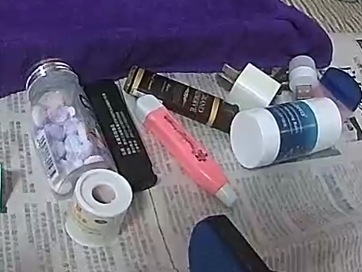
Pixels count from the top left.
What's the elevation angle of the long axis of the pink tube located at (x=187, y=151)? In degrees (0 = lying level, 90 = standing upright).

2 degrees

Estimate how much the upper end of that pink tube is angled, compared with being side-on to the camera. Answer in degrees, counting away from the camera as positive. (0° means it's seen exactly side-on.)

14

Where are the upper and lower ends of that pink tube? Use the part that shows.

(x=138, y=98) and (x=234, y=204)

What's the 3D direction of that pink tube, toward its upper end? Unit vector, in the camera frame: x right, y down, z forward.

(-0.67, -0.70, 0.27)

